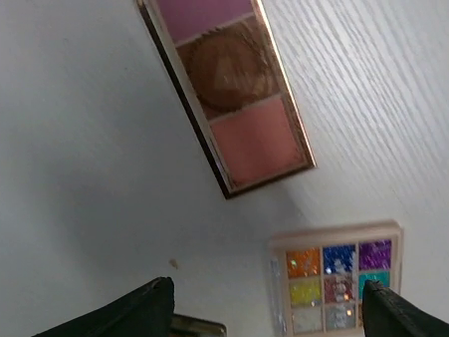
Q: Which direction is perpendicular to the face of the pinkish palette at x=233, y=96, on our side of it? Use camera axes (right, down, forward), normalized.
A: (-0.06, 0.27, -0.96)
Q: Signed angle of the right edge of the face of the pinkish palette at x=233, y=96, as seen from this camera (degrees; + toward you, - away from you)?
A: 2
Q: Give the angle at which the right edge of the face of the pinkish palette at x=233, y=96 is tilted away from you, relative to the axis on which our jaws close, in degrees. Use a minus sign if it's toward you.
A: 4
